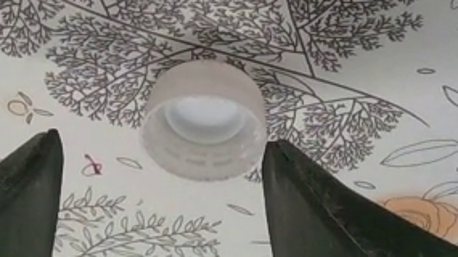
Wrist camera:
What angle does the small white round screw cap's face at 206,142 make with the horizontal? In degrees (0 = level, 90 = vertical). 39°
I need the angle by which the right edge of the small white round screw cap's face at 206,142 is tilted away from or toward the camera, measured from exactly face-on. 6° away
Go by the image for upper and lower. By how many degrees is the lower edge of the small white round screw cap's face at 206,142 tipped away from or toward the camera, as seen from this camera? 7° away
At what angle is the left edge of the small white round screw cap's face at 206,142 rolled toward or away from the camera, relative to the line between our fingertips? 2° toward
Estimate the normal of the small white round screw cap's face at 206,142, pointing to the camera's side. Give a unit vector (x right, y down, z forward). [0.13, 0.10, -0.99]
